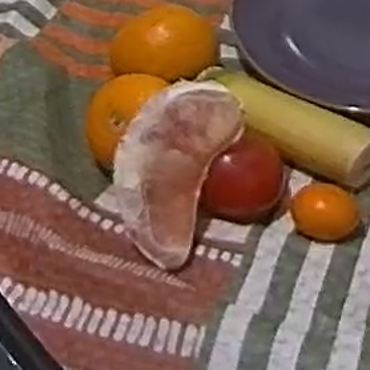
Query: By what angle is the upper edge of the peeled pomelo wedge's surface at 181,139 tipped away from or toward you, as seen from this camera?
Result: Toward by 4°
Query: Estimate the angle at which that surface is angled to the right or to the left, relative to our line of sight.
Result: Left by 5°
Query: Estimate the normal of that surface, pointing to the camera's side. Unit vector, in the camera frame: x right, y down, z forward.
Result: x=-0.08, y=0.13, z=-0.99
